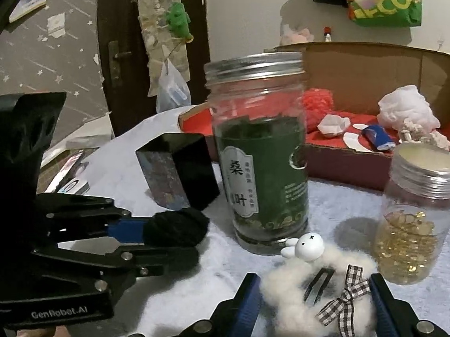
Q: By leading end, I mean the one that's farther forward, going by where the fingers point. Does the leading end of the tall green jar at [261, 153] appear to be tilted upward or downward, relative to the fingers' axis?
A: Downward.
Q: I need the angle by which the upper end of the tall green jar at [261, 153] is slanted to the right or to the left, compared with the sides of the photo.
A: 6 degrees to the left.
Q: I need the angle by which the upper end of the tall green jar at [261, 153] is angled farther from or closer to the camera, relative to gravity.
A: 5 degrees farther from the camera.
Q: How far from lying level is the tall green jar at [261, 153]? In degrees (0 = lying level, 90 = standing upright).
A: 85 degrees.
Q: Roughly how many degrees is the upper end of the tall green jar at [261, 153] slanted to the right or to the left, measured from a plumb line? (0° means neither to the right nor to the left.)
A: 2 degrees to the right.
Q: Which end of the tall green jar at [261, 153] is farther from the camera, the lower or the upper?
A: The lower end.
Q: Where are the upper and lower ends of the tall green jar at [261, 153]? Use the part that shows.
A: [254, 54] and [274, 253]
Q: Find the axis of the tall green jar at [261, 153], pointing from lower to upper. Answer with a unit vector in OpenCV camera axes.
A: [-0.18, -0.92, -0.36]
